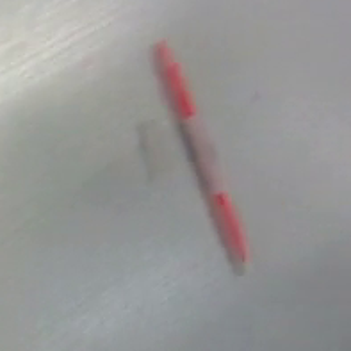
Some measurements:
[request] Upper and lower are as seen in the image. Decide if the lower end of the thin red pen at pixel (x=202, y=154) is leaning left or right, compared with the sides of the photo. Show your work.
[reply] Ends: lower (x=243, y=266); upper (x=160, y=42)
Result: Right
